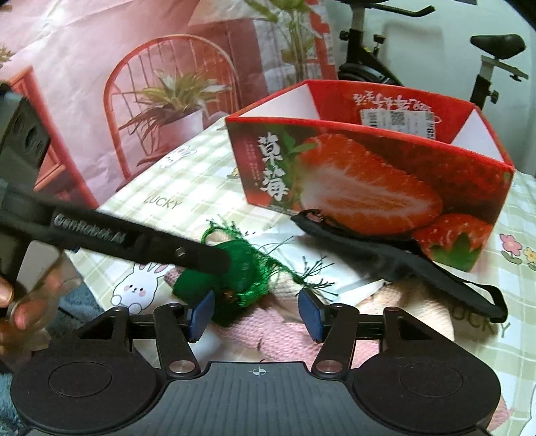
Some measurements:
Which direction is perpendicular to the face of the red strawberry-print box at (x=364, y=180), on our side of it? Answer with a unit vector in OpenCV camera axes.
x=-0.55, y=0.60, z=-0.58
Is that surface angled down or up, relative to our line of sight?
Down
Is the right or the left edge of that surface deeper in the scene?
The left edge
